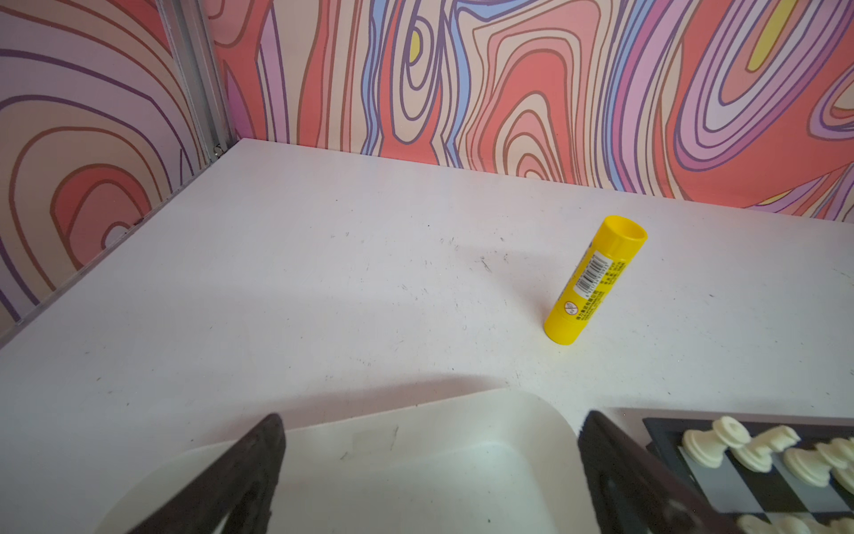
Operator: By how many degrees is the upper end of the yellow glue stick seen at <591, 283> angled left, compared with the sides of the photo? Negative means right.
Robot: -33
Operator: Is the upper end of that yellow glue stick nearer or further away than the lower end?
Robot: nearer
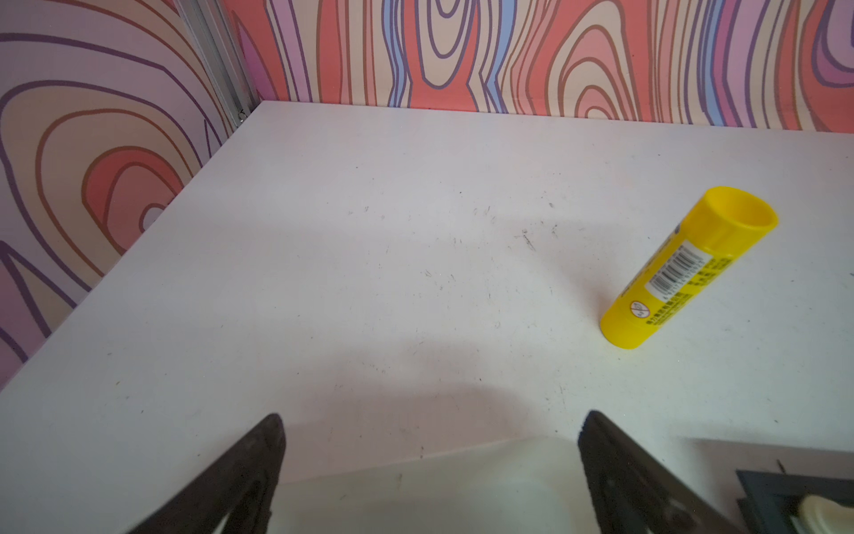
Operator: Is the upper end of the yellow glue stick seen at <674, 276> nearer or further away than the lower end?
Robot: nearer
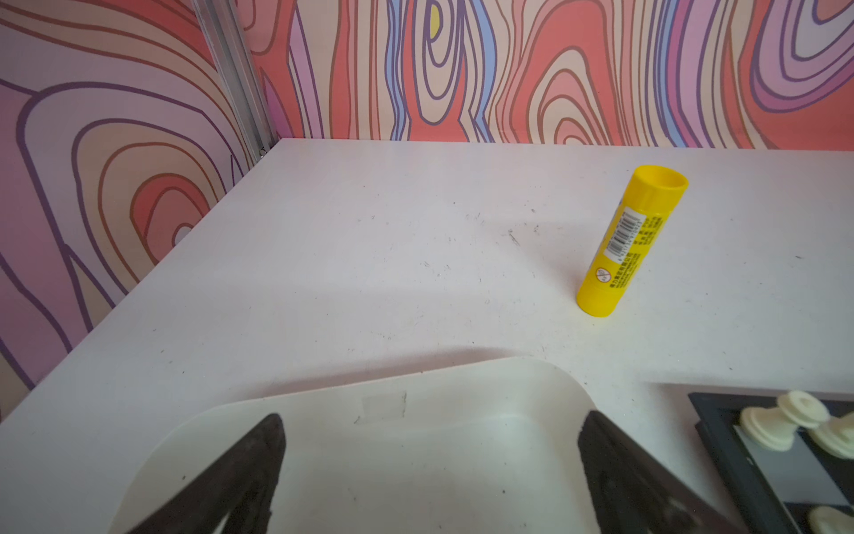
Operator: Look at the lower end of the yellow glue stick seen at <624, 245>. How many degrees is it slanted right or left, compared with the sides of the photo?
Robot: 27° left
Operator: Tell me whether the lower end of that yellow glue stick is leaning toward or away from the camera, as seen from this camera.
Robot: away from the camera
